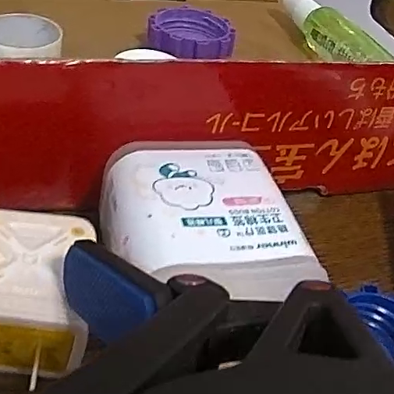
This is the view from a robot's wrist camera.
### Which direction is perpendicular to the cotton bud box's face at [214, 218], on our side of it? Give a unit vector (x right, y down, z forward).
x=0.21, y=-0.77, z=-0.60

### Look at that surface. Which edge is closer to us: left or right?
The left edge.

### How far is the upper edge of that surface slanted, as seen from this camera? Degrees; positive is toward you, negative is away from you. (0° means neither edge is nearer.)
-50

